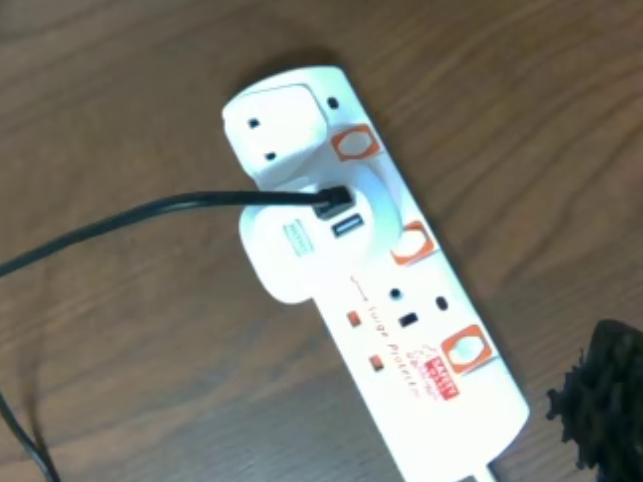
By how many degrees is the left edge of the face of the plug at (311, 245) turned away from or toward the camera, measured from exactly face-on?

away from the camera by 1 deg

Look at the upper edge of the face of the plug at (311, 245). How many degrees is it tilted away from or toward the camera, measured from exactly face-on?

toward the camera by 7 deg

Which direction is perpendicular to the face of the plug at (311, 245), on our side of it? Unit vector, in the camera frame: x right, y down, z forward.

(0.00, 0.11, -0.99)

